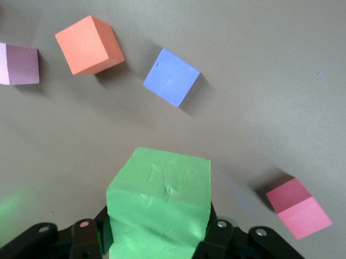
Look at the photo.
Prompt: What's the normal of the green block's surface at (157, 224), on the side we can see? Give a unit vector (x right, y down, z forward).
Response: (-0.16, 0.28, -0.95)

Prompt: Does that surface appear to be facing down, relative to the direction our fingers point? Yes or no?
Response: Yes.

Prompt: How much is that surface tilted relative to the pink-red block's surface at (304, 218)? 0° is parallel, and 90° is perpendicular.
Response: 2 deg.

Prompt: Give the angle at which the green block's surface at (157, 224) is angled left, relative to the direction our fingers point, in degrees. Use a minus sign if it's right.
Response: 9

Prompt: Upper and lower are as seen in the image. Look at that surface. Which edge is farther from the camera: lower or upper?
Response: Lower.

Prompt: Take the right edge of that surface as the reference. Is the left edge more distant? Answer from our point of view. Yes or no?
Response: Yes.

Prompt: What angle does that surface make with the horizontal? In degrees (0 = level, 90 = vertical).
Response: 2 deg.

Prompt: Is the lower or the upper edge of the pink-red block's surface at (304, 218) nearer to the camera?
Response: Upper.

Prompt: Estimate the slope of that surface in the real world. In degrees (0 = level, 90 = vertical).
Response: 0 deg.

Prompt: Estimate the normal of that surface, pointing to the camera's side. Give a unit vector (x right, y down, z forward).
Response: (-0.13, 0.27, -0.95)

